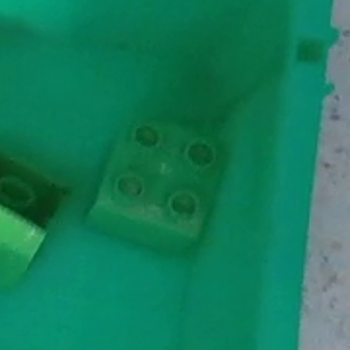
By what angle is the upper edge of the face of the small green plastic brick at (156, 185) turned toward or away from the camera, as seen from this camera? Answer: away from the camera by 7°
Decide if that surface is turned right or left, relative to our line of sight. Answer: right
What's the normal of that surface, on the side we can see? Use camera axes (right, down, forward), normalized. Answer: [0.19, -0.13, -0.97]
